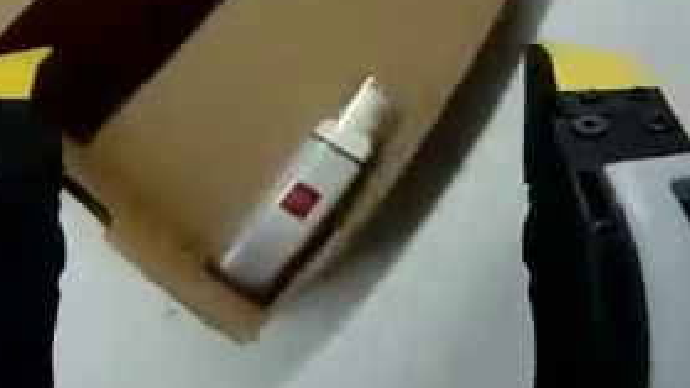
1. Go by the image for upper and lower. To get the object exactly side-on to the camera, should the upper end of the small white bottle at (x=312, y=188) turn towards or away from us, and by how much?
turn it towards us by 7°
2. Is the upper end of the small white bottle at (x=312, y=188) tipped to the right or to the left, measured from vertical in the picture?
to the right
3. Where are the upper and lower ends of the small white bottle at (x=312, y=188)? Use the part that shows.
(x=384, y=84) and (x=233, y=284)
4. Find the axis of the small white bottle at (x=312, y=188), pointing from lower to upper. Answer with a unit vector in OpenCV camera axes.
[0.53, -0.84, 0.13]
